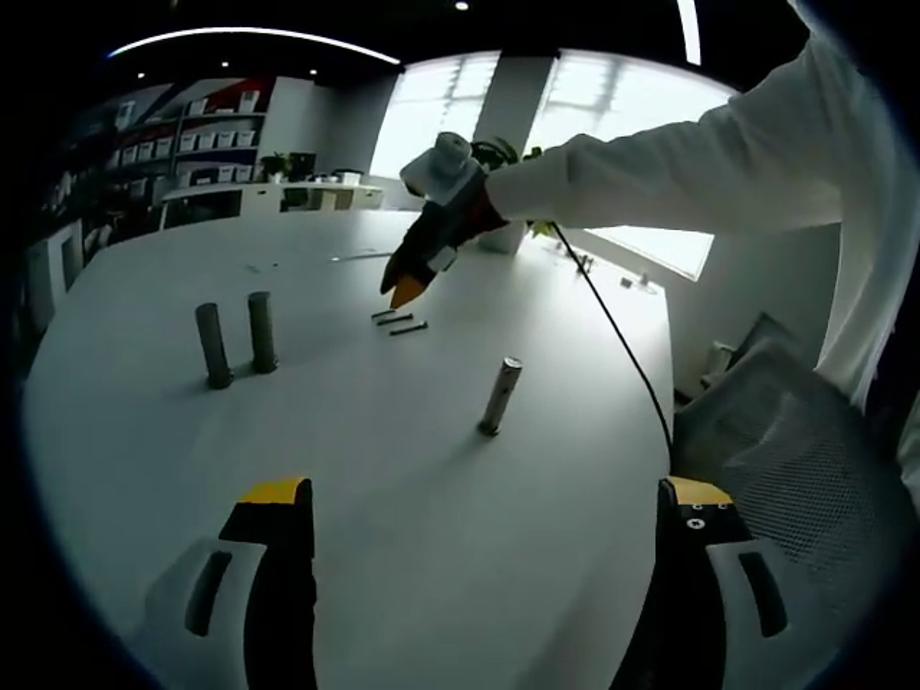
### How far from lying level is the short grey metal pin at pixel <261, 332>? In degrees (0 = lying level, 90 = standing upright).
89°

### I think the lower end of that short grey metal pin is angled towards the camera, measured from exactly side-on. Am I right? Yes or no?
no

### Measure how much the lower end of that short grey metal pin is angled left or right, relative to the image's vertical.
7° right

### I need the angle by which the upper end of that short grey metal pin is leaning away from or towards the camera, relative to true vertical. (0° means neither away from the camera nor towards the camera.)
1° away

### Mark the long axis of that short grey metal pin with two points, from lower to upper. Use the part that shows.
<267, 373> and <257, 292>

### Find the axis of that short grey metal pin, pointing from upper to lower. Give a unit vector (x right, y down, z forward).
(-0.21, 0.85, 0.48)

